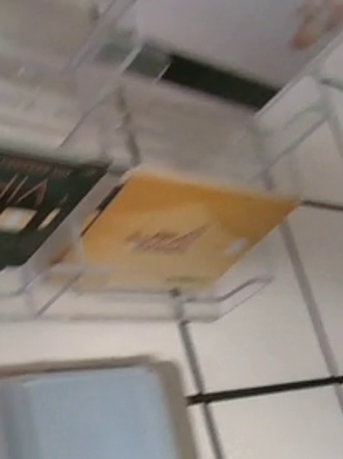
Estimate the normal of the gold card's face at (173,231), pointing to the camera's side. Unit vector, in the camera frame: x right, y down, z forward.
x=0.44, y=0.75, z=-0.49
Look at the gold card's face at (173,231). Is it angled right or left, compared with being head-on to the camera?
Right
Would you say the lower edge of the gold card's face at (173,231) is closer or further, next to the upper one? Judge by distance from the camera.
Further
